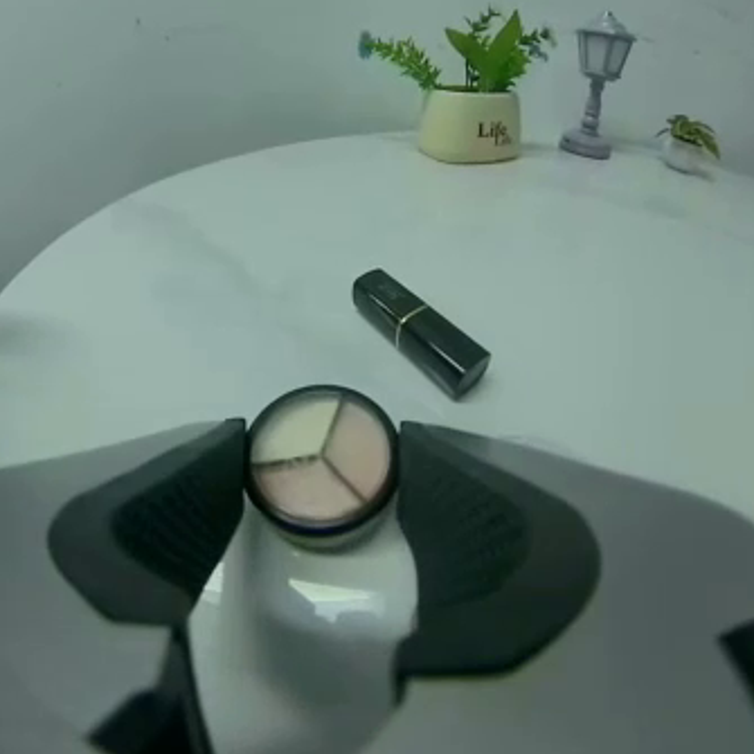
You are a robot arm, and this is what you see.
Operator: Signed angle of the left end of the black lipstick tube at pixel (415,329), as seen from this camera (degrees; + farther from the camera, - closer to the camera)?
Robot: 26
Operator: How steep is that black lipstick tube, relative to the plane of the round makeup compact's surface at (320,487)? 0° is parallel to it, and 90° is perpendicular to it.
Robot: 23°
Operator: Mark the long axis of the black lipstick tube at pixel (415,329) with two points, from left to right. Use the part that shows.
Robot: (357,279) and (477,381)
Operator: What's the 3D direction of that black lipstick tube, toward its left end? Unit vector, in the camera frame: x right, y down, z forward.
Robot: (-0.63, -0.66, 0.41)
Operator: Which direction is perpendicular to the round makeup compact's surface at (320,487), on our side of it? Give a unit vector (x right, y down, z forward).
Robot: (0.11, -0.12, -0.99)
